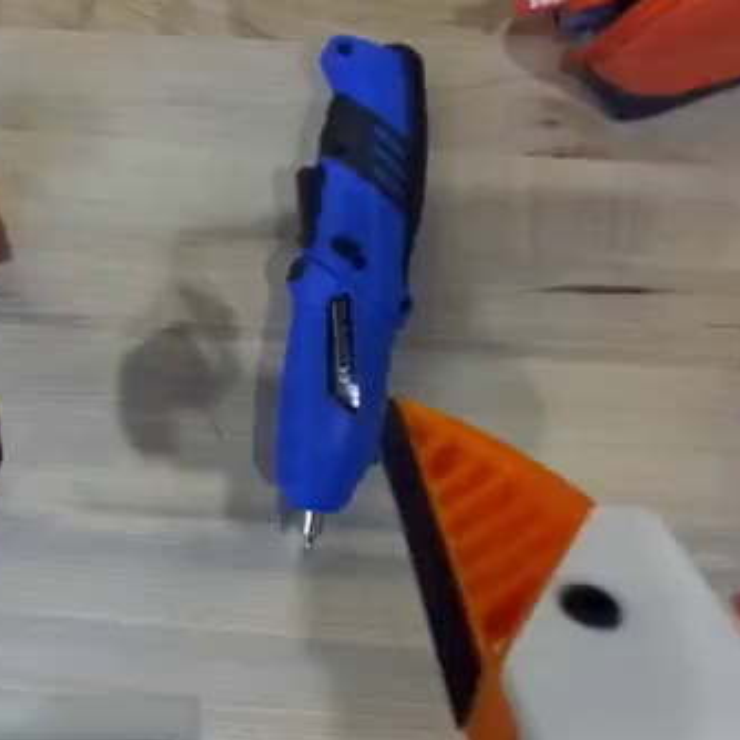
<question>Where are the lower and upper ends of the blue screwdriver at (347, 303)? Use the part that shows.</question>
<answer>(308, 546) and (390, 39)</answer>
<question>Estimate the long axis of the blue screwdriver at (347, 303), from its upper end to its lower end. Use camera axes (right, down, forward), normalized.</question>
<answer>x=-0.16, y=0.99, z=0.03</answer>
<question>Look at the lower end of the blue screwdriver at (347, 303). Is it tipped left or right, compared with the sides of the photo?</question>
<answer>Left.</answer>
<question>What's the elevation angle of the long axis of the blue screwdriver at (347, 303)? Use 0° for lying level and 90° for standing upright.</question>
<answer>3 degrees.</answer>
